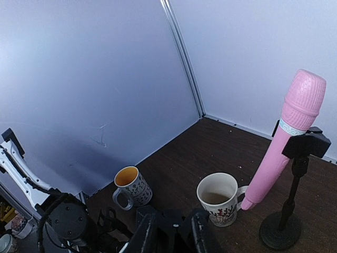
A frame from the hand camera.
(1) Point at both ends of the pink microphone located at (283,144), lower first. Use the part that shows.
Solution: (243,209) and (311,72)
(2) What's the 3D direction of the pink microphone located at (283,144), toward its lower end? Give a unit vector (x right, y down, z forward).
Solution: [-0.04, 0.82, 0.57]
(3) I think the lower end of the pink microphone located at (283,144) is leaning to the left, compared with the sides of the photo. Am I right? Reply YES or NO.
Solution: YES
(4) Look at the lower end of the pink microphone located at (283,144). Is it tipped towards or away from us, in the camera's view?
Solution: Away.
